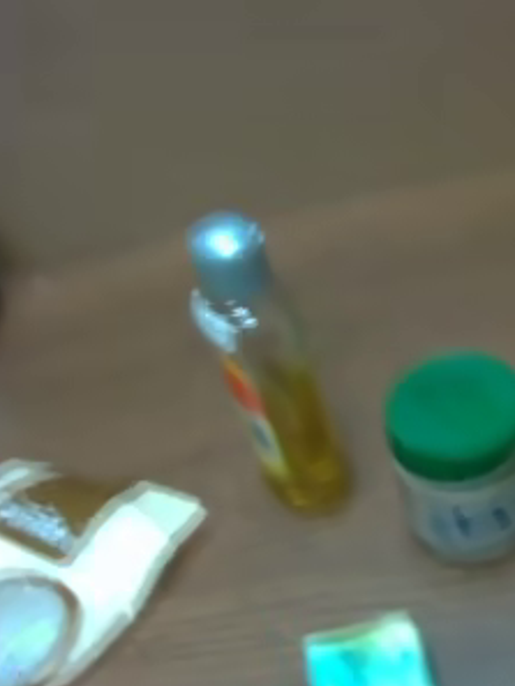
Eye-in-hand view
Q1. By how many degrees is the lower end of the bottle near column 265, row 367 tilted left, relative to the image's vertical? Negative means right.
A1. -20

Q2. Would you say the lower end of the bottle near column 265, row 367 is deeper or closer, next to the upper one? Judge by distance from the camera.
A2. Deeper.

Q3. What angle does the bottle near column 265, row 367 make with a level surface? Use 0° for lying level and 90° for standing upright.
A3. 85 deg.

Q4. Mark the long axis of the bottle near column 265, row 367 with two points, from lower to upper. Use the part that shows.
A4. column 318, row 514 and column 210, row 215

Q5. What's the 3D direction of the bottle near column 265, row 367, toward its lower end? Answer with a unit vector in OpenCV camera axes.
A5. (0.28, 0.79, 0.55)

